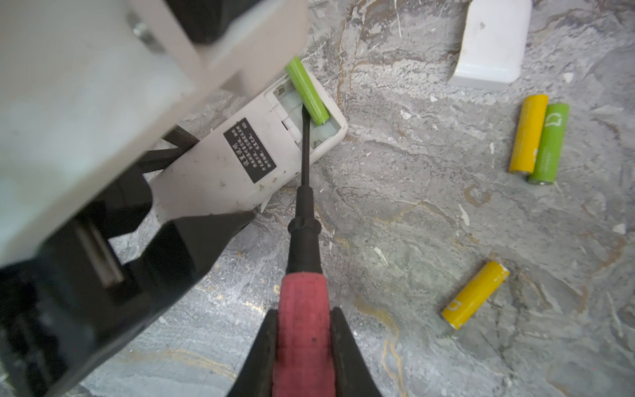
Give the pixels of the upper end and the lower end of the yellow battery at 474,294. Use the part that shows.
501,264 and 448,323
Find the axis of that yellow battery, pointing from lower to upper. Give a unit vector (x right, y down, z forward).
x=0.69, y=-0.72, z=0.03
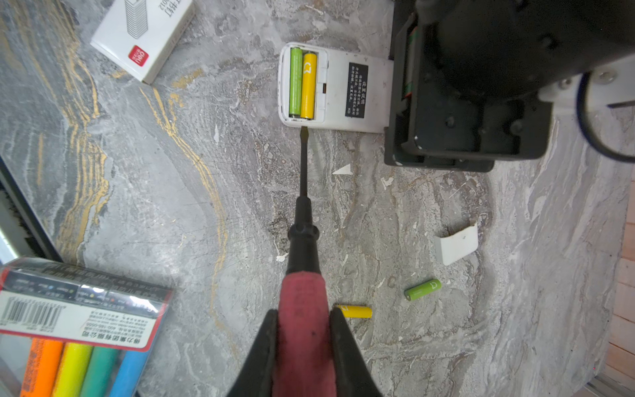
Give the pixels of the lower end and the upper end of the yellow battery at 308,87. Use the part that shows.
306,119 and 311,52
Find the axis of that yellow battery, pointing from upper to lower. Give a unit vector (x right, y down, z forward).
x=-0.09, y=0.98, z=0.18
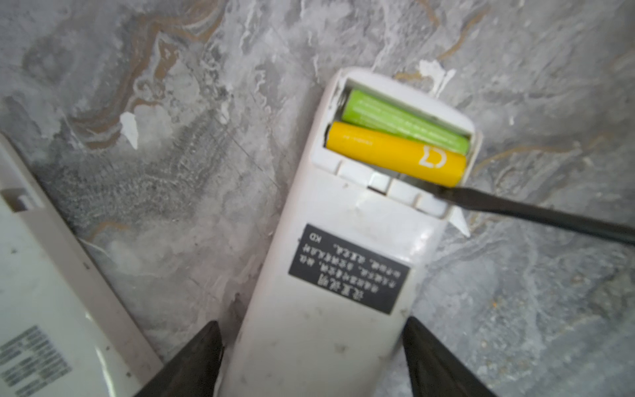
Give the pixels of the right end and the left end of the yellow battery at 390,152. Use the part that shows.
462,175 and 328,133
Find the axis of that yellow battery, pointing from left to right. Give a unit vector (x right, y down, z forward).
x=0.96, y=0.28, z=0.02
